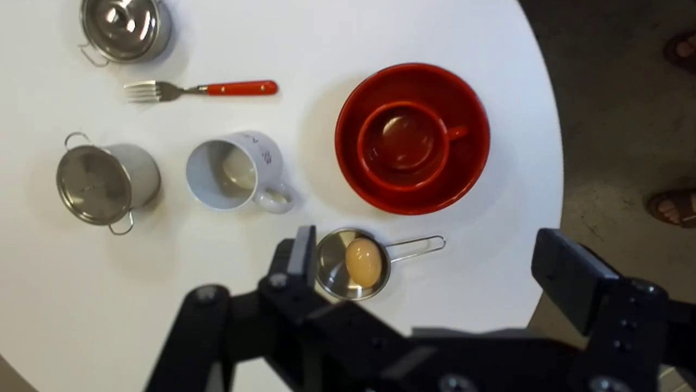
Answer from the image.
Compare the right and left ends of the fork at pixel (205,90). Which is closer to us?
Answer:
the right end
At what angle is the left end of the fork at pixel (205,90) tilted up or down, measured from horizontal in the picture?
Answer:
down by 2 deg
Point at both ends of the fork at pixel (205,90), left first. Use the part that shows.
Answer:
(124,93) and (278,87)
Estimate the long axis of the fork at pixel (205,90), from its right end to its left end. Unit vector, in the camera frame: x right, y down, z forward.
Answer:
(-0.98, -0.02, 0.22)
